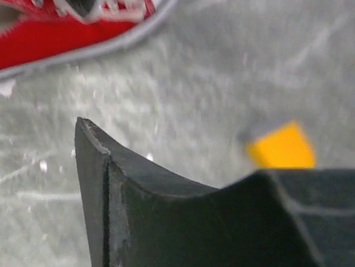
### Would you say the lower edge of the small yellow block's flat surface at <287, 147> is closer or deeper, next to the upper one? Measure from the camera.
closer

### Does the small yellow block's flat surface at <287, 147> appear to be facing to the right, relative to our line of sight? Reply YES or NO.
YES

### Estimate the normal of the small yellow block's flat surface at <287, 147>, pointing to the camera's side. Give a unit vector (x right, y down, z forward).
(0.40, -0.13, -0.91)

